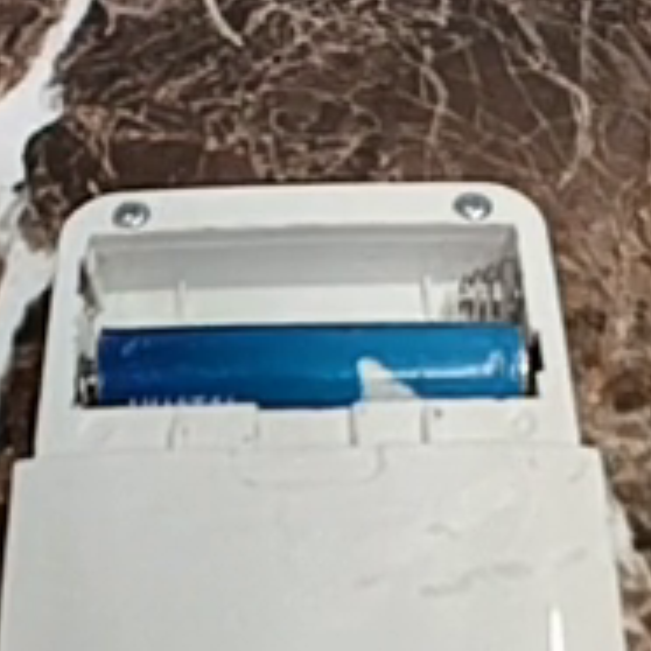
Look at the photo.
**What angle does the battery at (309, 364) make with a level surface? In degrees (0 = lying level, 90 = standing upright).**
2 deg.

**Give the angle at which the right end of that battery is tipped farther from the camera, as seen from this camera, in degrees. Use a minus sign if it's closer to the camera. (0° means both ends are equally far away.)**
-2

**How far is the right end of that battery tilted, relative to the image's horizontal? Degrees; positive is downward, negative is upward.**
-1

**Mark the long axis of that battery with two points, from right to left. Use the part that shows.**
(526, 361) and (91, 372)

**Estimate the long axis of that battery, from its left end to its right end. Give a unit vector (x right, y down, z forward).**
(1.00, -0.03, -0.03)

